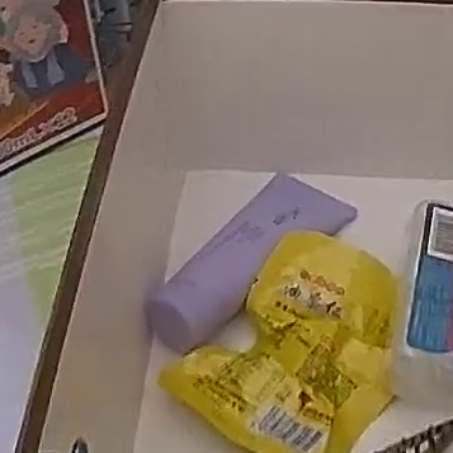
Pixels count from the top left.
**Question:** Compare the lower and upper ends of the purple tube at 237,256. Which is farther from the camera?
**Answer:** upper

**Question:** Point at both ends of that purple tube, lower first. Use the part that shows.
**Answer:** 157,340 and 318,171

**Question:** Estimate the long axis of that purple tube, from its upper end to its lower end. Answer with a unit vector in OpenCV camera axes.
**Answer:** (-0.53, 0.53, -0.66)

